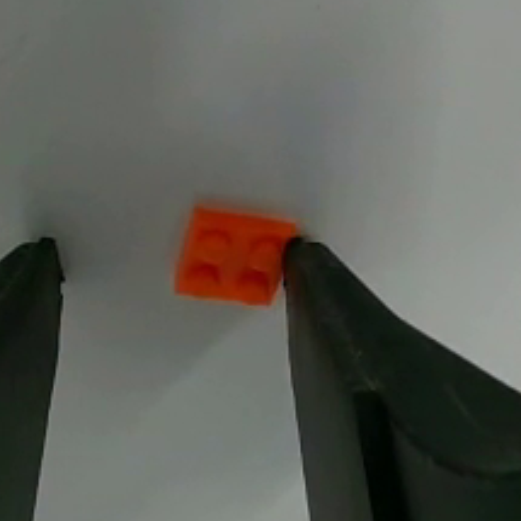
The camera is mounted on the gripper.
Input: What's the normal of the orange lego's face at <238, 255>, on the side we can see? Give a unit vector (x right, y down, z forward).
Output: (0.04, 0.65, -0.76)
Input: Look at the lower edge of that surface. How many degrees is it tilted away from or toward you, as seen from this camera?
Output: Away from me by 40°
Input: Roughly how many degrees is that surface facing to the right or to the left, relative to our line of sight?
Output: To the right by 2°
